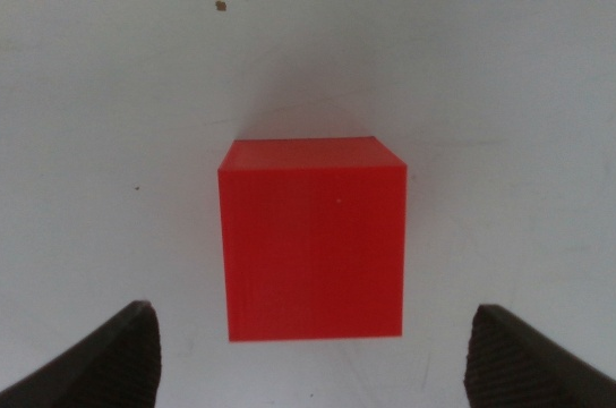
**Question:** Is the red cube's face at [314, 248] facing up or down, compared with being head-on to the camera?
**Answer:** Down.

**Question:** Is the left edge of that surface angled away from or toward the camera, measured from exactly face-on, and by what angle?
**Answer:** 6° toward.

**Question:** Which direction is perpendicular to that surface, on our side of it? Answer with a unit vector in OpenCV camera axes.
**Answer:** [0.09, 0.24, -0.97]

